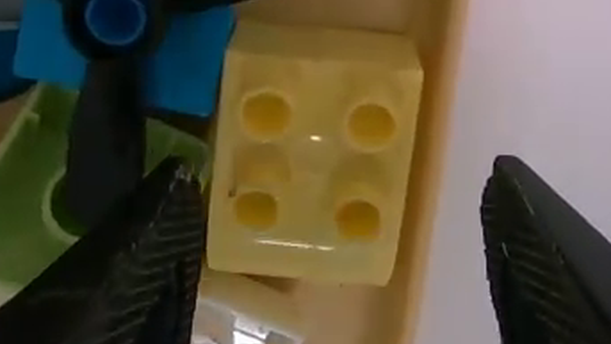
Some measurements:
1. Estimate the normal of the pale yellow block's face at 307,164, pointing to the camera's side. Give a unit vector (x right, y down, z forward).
[0.04, 0.44, -0.90]
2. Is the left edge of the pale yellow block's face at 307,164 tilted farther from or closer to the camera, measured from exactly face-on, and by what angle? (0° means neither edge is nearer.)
3 degrees closer
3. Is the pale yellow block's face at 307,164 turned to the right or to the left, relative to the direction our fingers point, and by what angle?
5 degrees right
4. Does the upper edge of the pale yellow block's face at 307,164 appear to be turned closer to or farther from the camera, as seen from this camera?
Closer
